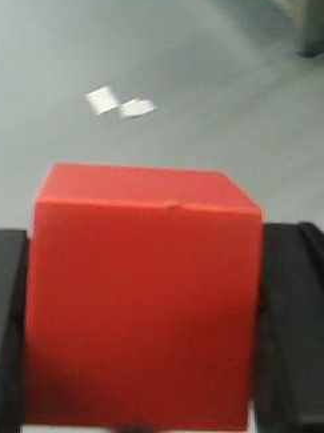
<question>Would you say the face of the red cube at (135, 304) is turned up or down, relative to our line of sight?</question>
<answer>Down</answer>
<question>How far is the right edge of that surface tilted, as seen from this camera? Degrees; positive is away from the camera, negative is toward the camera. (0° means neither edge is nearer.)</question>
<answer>3</answer>
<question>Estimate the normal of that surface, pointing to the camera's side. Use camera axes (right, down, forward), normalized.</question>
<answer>[0.09, 0.40, -0.91]</answer>
